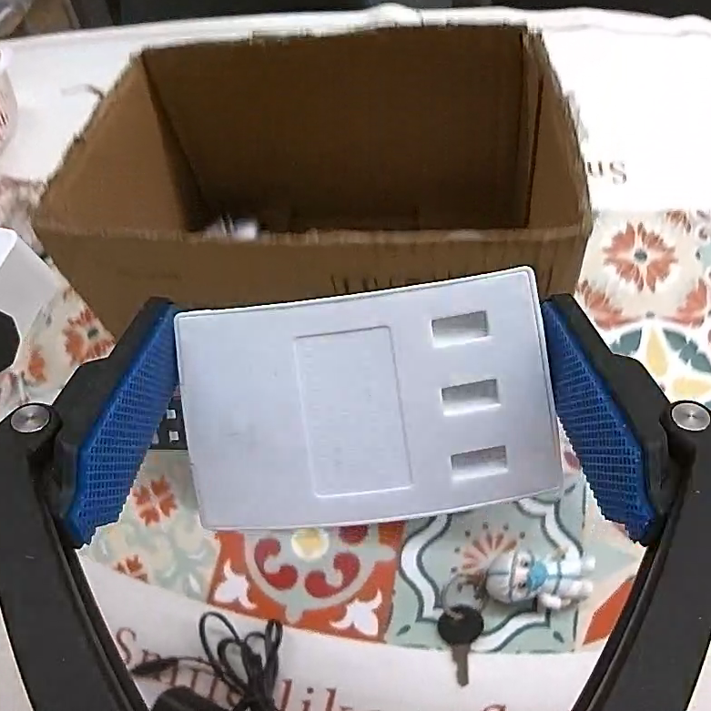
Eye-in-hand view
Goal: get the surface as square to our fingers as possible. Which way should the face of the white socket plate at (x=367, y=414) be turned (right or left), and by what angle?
Turn it 5 degrees right
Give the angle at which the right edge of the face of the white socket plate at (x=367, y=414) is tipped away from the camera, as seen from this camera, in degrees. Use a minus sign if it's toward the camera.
-3
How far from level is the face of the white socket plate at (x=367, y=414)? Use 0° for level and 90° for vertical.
30 degrees
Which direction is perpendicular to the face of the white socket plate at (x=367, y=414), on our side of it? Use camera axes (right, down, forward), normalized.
x=-0.07, y=0.03, z=-1.00
